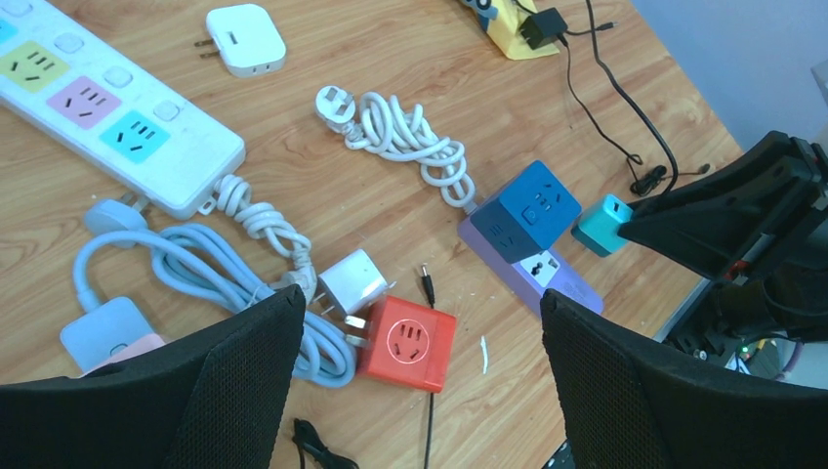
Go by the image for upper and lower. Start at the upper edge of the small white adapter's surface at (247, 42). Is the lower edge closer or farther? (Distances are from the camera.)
closer
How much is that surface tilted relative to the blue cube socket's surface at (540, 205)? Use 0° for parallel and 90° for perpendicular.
1°
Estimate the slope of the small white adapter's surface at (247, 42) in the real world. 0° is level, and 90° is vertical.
3°
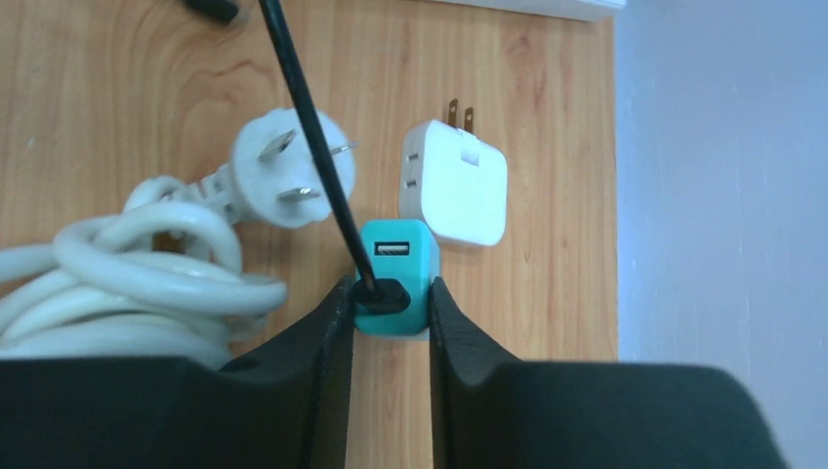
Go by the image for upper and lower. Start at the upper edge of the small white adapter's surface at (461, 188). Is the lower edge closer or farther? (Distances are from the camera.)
closer
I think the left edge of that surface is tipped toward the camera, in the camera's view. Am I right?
yes
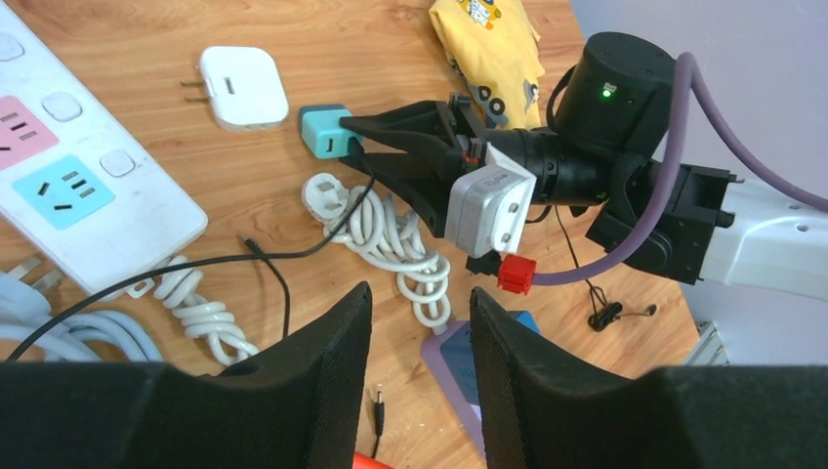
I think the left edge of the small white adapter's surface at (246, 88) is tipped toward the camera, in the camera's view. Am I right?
yes
